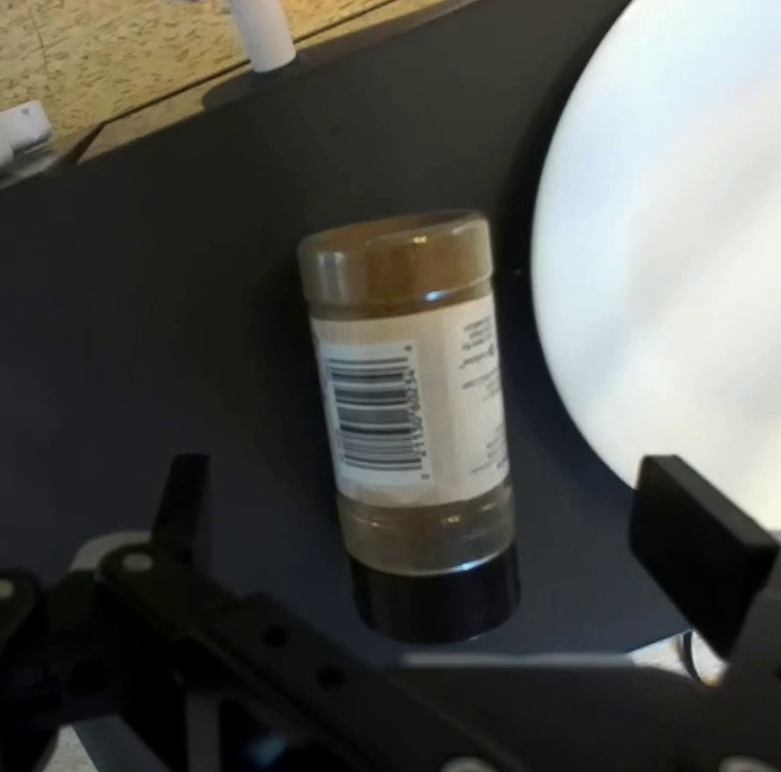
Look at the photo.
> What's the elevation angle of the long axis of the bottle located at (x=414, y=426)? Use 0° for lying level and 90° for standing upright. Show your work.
Ends: upper (x=385, y=218); lower (x=445, y=641)
Axis, lower to upper (right, down, forward): x=-0.14, y=-0.95, z=-0.28
Up: x=0.17, y=0.28, z=-0.94
Result: 1 deg
